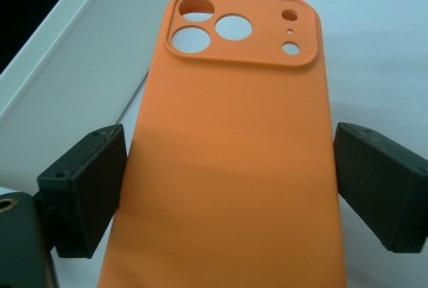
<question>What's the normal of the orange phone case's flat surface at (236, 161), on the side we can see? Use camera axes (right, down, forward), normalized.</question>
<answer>(0.02, -0.31, -0.95)</answer>
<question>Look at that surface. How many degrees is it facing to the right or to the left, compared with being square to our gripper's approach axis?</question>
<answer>0°.</answer>
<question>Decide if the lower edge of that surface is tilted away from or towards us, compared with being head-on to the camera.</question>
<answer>Towards.</answer>
